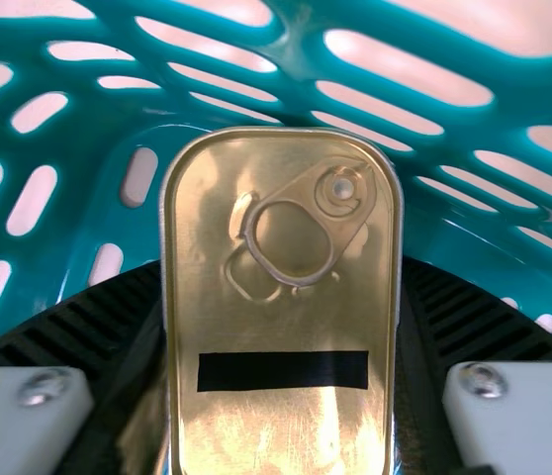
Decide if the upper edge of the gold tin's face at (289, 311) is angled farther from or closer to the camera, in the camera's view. Closer to the camera.
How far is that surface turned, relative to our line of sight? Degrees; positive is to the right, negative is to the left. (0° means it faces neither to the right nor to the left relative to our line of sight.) 0
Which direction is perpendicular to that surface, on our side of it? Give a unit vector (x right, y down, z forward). [-0.03, 0.08, -1.00]
